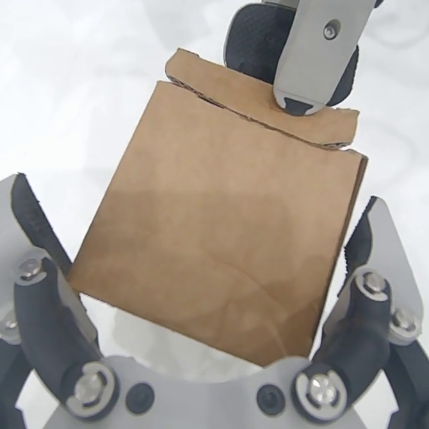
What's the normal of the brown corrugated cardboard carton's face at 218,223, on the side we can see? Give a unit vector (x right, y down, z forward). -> (0.08, -0.22, -0.97)
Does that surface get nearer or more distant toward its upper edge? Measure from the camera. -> more distant
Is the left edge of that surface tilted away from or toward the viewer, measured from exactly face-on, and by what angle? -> 5 degrees toward the viewer
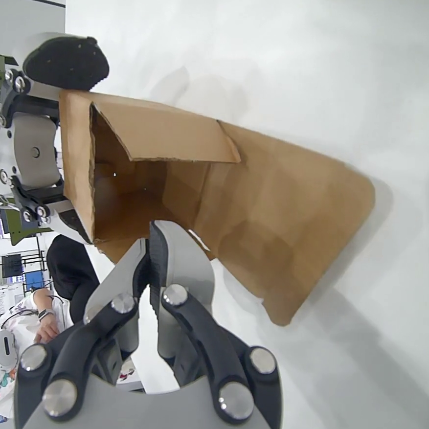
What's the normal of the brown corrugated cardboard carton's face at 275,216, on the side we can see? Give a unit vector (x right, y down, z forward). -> (-0.70, 0.11, -0.70)
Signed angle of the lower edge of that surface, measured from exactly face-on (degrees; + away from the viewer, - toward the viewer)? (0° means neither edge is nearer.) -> 7
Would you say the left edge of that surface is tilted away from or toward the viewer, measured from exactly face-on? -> away from the viewer
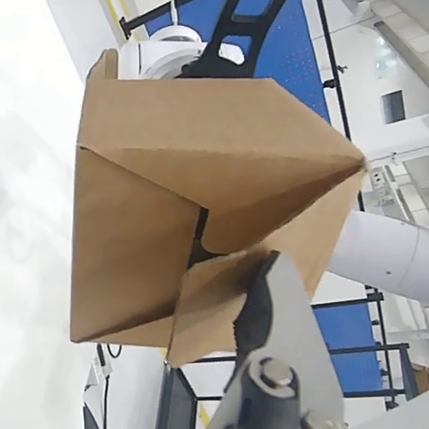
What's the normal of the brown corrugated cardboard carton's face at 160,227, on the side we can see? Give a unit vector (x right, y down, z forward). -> (0.14, 0.59, -0.80)
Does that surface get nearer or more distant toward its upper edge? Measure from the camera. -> nearer
